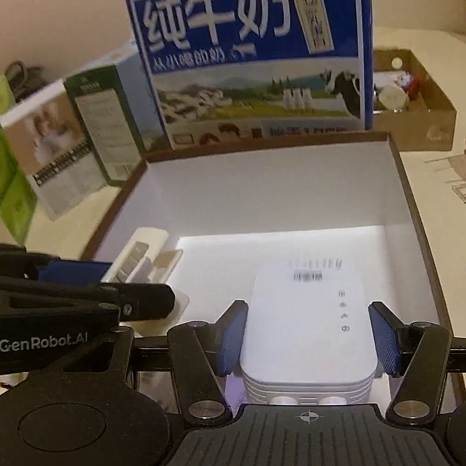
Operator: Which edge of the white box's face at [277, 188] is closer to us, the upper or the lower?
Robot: upper
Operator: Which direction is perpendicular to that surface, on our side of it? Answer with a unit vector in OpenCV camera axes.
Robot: (-0.17, 0.69, -0.70)
